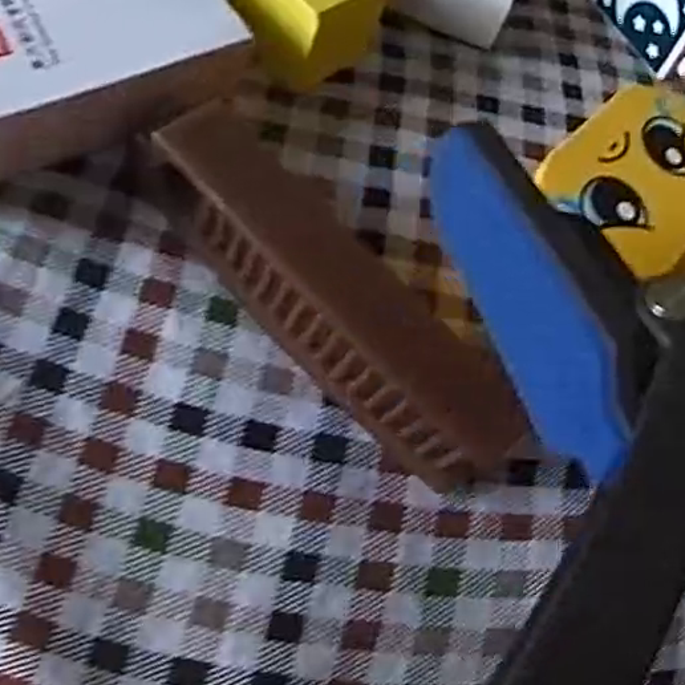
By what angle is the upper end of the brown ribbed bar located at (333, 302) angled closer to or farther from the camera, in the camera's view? Farther by 9°
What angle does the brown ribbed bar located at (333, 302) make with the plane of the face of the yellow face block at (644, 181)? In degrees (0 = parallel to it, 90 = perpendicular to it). 0°
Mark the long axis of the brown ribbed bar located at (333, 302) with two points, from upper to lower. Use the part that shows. (166, 123) and (504, 472)
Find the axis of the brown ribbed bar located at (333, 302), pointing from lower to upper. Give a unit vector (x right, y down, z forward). (-0.68, -0.73, 0.09)
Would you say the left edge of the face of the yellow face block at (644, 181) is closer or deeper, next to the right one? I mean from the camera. Closer
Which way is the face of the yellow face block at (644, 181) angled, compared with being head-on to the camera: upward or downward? Up
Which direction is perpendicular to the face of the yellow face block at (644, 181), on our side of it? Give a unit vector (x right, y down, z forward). (0.27, -0.38, -0.88)
